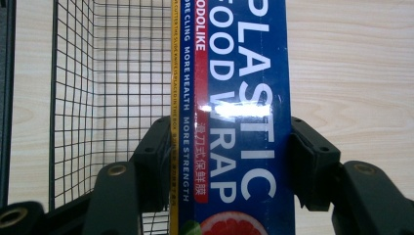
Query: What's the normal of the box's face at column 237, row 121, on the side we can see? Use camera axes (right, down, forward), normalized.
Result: [0.16, -0.16, -0.97]
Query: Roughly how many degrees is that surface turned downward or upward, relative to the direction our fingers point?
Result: 27 degrees upward
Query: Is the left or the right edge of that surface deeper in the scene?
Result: The right edge
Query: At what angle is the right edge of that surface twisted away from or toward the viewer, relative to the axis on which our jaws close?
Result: 9 degrees away from the viewer
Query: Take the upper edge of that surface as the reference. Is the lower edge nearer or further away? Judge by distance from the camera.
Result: Nearer
